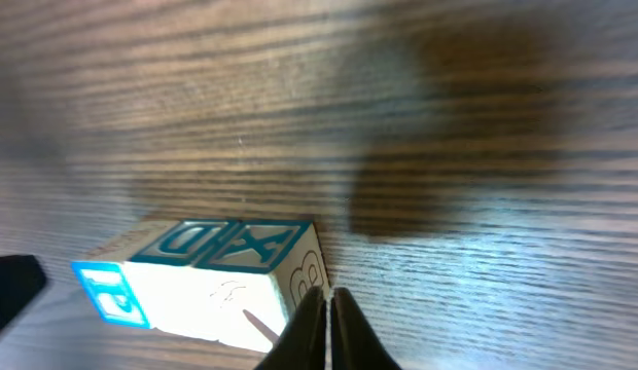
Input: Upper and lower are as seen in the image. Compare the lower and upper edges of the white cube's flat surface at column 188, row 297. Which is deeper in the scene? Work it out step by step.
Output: Normal (right, down, forward): [-0.36, 0.38, -0.85]
Result: lower
